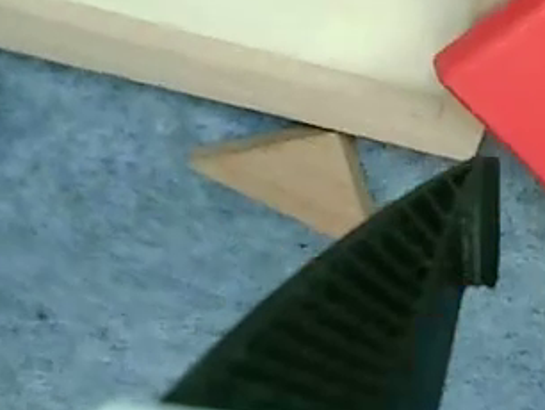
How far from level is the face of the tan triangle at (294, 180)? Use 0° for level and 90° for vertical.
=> 6 degrees.
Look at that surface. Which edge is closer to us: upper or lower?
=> Upper.
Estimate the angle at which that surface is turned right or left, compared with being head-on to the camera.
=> Left by 16 degrees.
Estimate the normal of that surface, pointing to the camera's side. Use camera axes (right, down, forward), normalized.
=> (-0.25, 0.57, -0.78)
